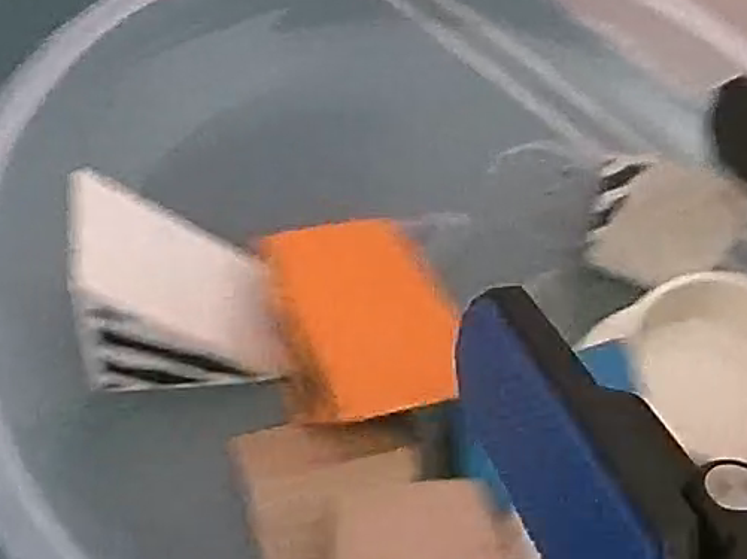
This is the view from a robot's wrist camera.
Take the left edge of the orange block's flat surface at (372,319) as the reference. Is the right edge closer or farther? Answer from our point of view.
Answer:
Farther
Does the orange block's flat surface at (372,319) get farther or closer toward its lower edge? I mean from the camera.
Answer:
Closer
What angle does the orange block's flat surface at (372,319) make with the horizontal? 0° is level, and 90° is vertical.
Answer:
8°
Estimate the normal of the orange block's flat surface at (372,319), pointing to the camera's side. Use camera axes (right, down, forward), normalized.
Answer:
x=0.13, y=-0.68, z=-0.73
